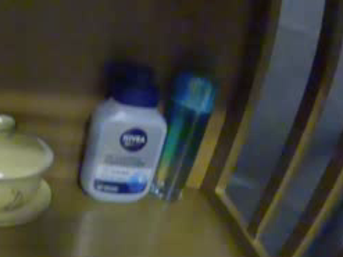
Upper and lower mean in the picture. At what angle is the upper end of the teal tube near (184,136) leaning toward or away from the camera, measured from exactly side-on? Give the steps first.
Ends: upper (198,72); lower (164,200)
Axis, lower to upper (right, down, forward): x=0.23, y=-0.88, z=-0.42
Result: toward by 26°
